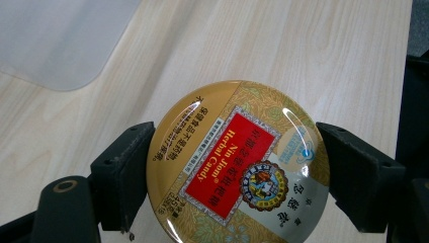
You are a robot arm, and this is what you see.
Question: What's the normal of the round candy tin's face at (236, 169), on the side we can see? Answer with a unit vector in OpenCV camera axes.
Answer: [0.00, -0.14, -0.99]

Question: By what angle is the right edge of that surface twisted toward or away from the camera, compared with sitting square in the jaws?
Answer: 0°

